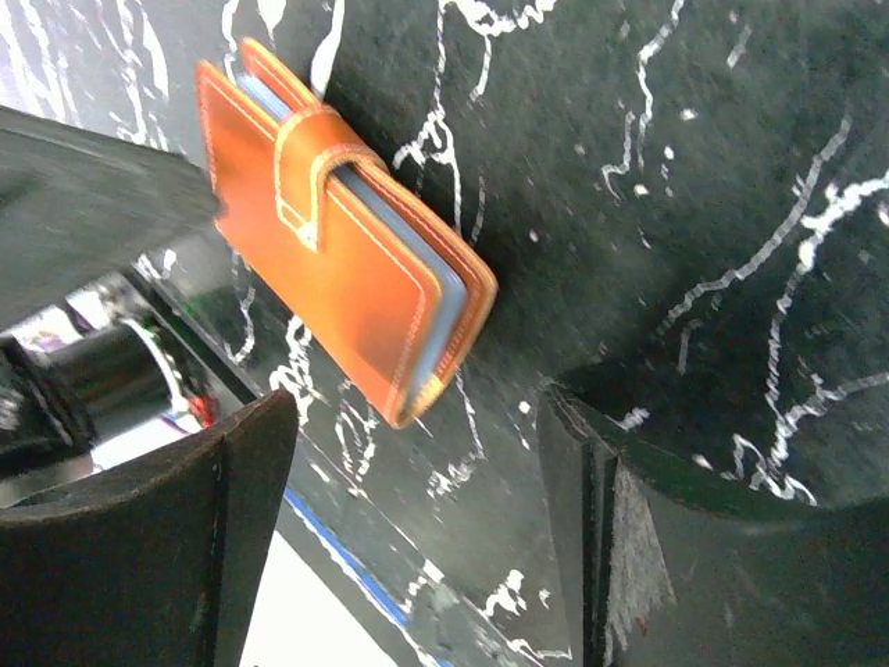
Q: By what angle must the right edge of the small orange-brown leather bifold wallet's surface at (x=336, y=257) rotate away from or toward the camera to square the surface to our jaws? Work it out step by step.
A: Normal (right, down, forward): x=-0.70, y=0.44, z=-0.57
Line between the fingertips: x=1.00, y=0.00, z=0.03
Result: Turn it away from the camera by 45°
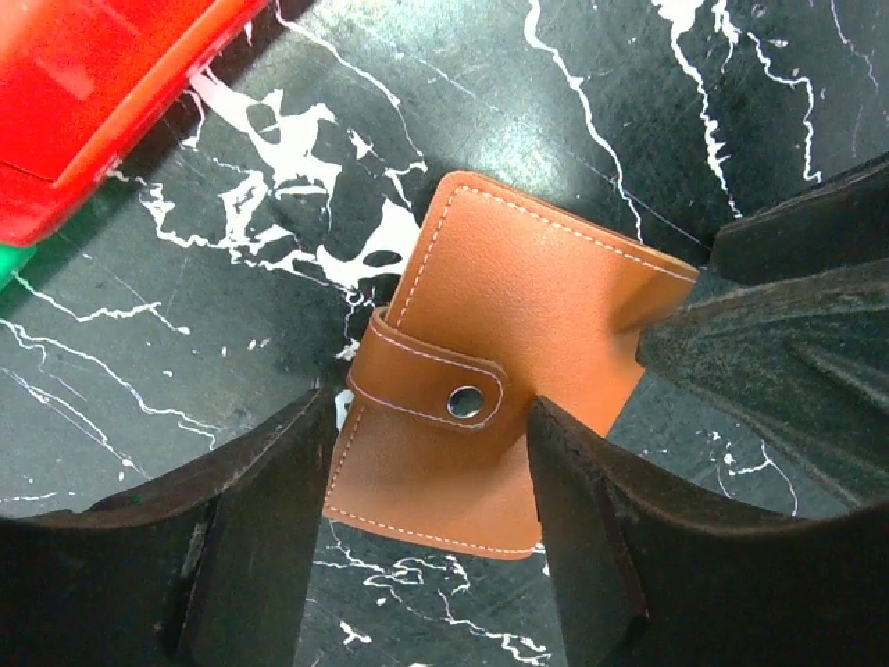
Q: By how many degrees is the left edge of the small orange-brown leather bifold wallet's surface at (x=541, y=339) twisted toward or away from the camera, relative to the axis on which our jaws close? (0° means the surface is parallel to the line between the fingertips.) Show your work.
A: Normal (right, down, forward): x=0.12, y=0.40, z=-0.91
Line between the fingertips: x=1.00, y=0.00, z=0.01
Result: Toward by 7°
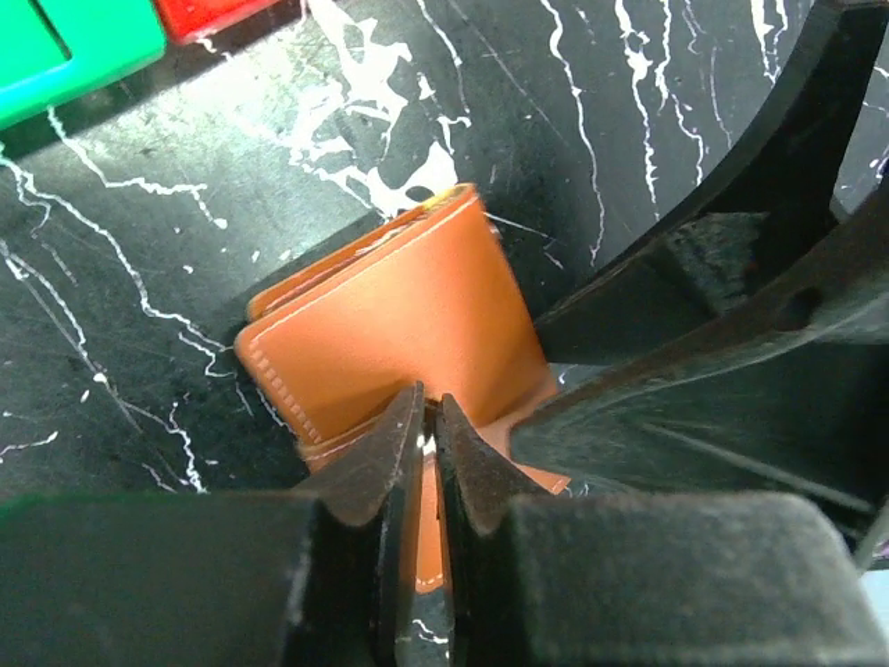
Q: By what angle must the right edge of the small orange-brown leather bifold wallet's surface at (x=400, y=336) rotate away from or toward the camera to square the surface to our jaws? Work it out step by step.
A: Normal (right, down, forward): x=0.46, y=0.20, z=-0.87
Line between the fingertips: x=1.00, y=0.00, z=0.01
Result: Turn it toward the camera by 27°
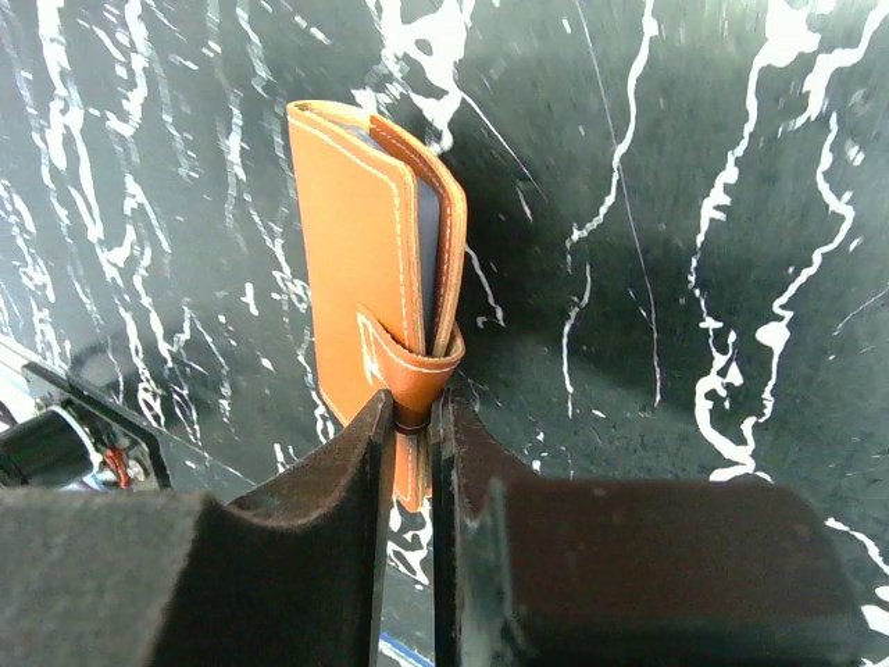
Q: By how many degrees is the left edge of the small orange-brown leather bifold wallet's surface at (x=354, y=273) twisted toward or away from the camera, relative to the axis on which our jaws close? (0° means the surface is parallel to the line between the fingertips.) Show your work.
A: Normal (right, down, forward): x=-0.81, y=0.29, z=-0.51
Line between the fingertips: x=1.00, y=0.00, z=0.03
Result: Away by 55°
